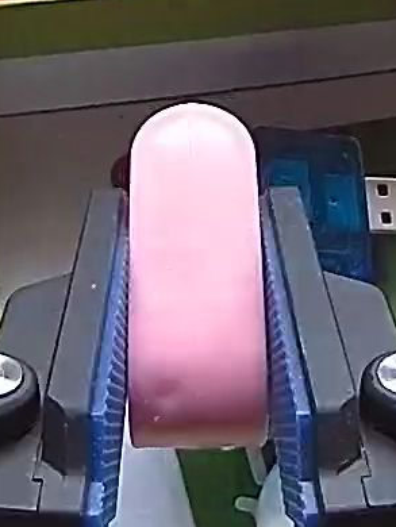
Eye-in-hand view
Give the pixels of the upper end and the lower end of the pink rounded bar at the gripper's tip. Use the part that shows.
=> x=194, y=104 and x=202, y=448
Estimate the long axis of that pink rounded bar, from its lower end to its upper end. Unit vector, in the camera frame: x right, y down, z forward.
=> [-0.02, -0.94, 0.33]
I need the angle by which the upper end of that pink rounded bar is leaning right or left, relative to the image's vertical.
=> left by 1 degree
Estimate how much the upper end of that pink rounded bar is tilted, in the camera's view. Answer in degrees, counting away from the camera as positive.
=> 19
